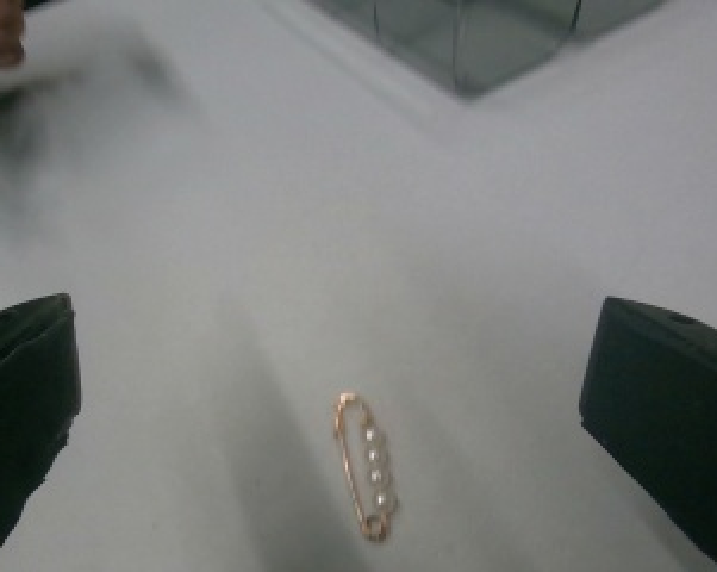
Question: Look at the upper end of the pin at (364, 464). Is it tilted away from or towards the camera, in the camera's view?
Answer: Away

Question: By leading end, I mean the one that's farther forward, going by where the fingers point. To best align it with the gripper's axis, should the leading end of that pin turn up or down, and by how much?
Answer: Turn it 31 degrees down

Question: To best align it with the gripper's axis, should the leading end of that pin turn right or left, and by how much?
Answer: Turn it 7 degrees right

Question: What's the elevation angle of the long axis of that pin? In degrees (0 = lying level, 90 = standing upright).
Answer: 1 degree

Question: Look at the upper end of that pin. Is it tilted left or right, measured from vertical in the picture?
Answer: Left

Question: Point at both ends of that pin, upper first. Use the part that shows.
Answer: (348, 393) and (381, 541)

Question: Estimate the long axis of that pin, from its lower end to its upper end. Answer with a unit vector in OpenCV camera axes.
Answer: [-0.21, -0.75, 0.62]

